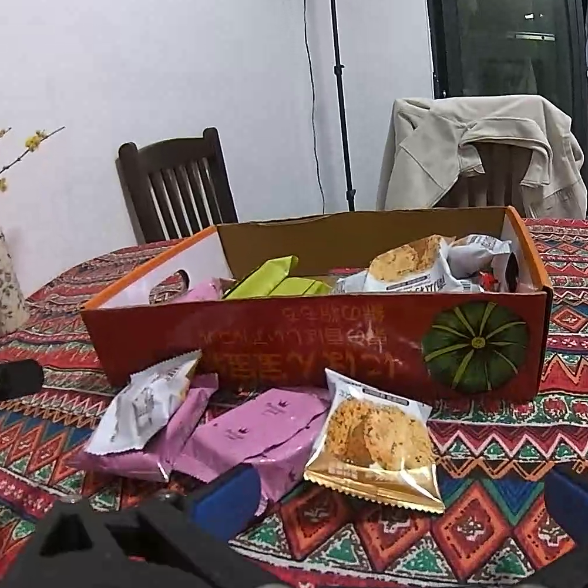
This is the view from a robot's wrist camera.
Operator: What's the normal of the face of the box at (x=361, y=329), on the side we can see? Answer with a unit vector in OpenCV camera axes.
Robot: [-0.33, 0.43, -0.84]
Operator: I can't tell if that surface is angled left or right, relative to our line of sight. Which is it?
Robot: Left.
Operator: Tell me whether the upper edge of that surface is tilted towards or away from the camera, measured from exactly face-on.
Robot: Towards.
